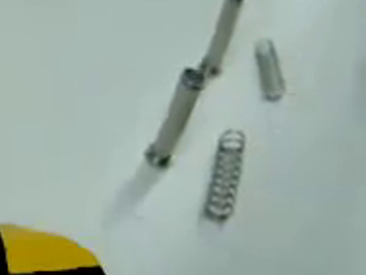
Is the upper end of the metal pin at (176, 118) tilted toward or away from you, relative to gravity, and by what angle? 0 degrees.
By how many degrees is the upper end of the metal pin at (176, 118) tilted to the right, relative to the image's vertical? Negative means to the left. 24
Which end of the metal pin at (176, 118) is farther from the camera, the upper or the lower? Lower.
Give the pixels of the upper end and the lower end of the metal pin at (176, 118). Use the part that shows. (196, 68) and (153, 166)
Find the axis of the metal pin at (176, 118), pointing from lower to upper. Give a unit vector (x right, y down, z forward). [0.32, -0.64, -0.70]
